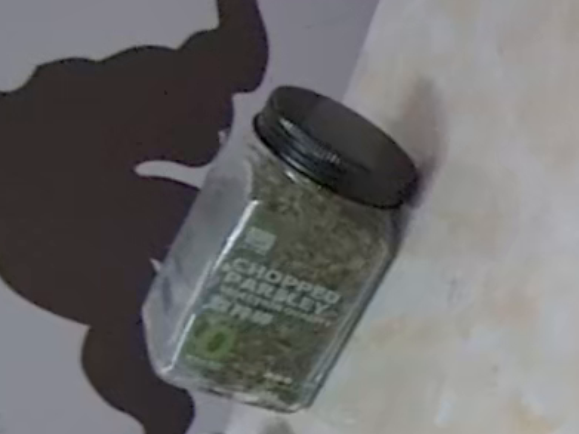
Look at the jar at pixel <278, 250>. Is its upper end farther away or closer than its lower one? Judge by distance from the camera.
closer

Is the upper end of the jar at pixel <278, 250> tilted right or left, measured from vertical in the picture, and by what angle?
26° right

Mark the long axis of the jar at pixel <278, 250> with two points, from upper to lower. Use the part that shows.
<347, 108> and <208, 396>

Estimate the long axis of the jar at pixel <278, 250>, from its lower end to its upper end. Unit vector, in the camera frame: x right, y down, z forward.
[0.40, -0.83, -0.38]

